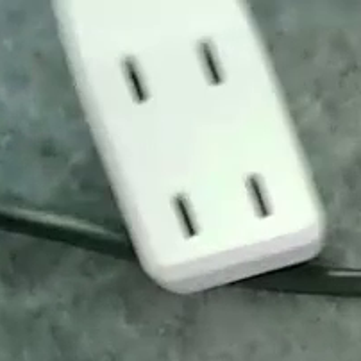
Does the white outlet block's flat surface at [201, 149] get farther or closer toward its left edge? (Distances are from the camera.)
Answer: Farther
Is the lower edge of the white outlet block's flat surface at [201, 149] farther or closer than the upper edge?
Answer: Closer
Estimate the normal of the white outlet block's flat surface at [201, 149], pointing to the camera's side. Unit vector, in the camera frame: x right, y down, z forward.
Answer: x=-0.20, y=-0.25, z=-0.95
